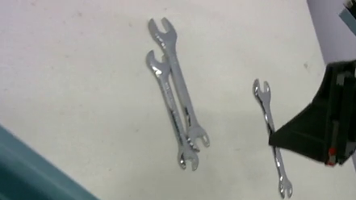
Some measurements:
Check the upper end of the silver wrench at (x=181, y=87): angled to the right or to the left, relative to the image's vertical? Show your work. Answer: Ends: upper (x=159, y=17); lower (x=200, y=148)
Result: To the left
